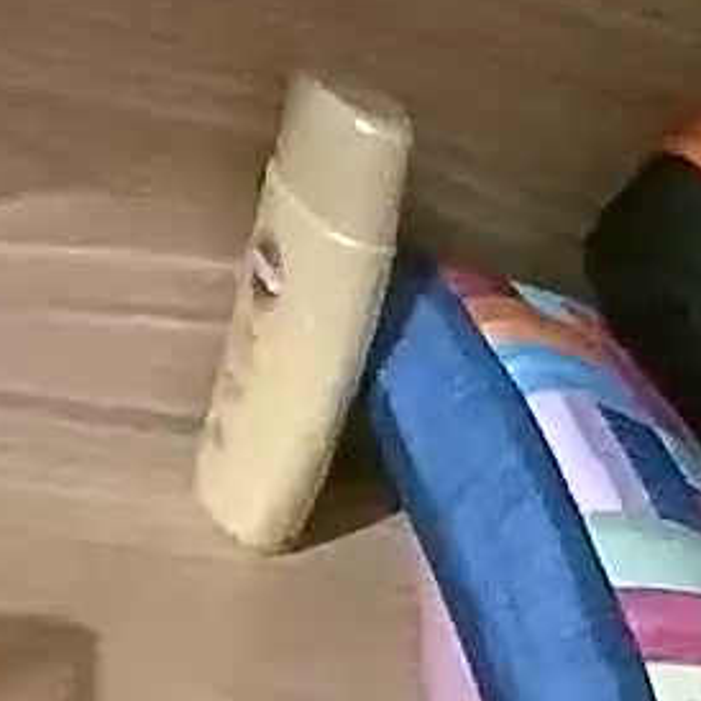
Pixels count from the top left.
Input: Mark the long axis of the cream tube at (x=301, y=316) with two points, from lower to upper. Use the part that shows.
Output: (x=237, y=547) and (x=349, y=82)
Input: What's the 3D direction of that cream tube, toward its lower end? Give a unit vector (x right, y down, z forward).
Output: x=-0.29, y=0.87, z=0.41
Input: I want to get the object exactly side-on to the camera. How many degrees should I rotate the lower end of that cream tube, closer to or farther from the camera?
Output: Turn it closer to the camera by 24 deg.
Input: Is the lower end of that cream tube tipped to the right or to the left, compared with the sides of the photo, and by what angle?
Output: Left by 14 deg.
